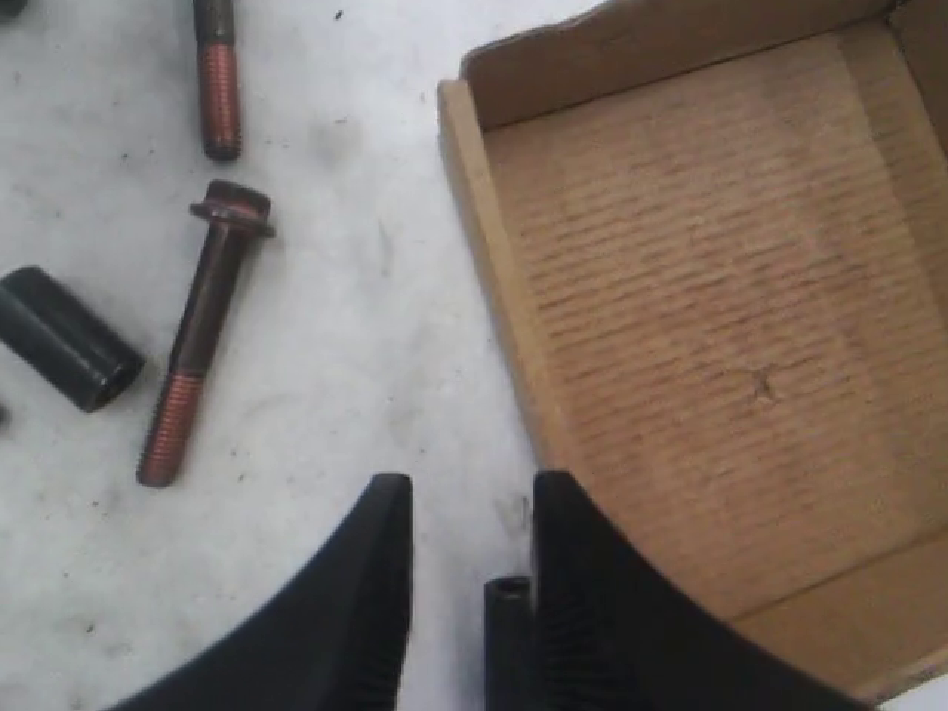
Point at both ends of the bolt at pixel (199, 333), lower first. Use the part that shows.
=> (153, 487) and (243, 186)
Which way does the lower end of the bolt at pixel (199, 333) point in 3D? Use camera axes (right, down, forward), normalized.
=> x=-0.28, y=0.96, z=0.03
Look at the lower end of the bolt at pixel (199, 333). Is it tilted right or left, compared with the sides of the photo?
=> left
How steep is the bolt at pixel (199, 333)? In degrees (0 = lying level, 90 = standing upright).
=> 5°
